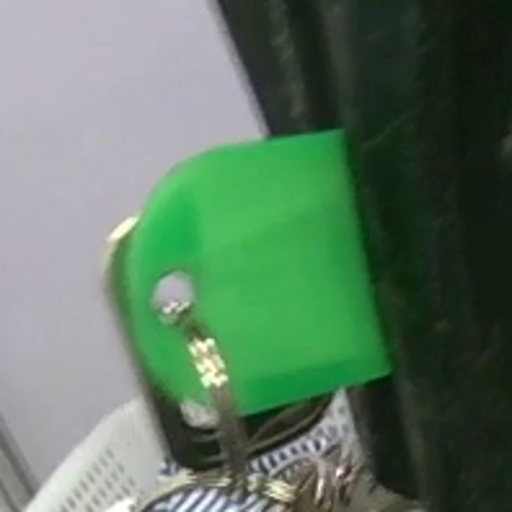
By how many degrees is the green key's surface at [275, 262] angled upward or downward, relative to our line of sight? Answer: Up by 2 deg.
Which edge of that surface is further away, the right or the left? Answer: Right.
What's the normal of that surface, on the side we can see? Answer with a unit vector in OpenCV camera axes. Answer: x=0.38, y=-0.04, z=-0.92
